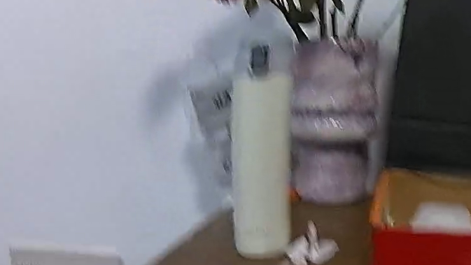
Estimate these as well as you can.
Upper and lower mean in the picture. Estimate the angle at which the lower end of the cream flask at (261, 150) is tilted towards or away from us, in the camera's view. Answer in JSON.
{"direction": "away", "degrees": 11}

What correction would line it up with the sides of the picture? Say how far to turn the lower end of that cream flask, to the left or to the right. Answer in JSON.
{"turn": "right", "degrees": 1}

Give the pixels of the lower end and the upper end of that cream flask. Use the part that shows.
(264, 258) and (266, 43)

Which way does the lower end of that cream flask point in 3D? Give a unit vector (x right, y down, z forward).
x=0.03, y=0.99, z=0.14

